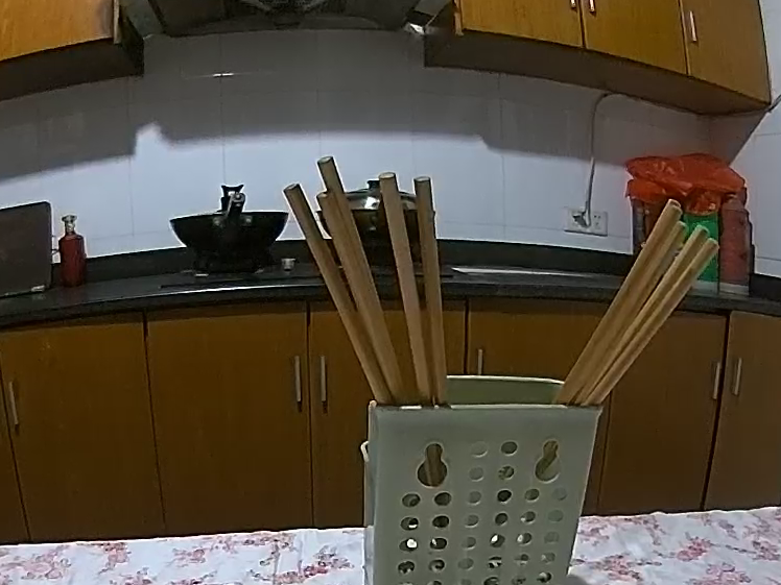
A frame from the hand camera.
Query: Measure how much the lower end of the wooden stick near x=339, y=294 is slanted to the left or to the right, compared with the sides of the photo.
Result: 23° right
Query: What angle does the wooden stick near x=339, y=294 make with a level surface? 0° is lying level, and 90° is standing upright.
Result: 63°
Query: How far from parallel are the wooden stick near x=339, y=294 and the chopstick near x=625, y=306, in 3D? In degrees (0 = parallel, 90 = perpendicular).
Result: 44°
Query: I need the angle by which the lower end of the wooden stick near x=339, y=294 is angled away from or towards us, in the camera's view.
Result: 22° away
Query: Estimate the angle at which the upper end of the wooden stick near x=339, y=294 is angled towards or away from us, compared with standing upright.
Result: 19° towards
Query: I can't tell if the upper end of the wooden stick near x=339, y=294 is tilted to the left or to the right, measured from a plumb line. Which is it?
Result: Left
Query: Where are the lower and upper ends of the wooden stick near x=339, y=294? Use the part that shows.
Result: x=386, y=406 and x=291, y=185
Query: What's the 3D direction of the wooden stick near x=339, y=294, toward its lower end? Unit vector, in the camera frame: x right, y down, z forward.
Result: (0.31, 0.87, 0.39)
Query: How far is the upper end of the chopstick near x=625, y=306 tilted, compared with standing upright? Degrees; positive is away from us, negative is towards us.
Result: -2
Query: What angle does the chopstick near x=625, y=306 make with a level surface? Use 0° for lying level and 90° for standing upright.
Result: 64°
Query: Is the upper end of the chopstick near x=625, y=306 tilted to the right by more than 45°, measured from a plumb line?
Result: No
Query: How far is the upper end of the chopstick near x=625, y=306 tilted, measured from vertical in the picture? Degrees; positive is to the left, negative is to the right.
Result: -31
